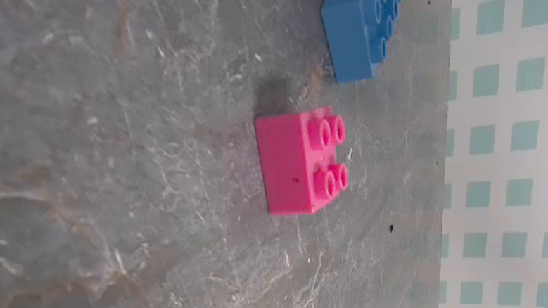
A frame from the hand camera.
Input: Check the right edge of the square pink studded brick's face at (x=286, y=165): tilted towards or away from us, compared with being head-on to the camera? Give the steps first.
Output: Normal (right, down, forward): (-0.39, 0.13, -0.91)
Result: Towards us.
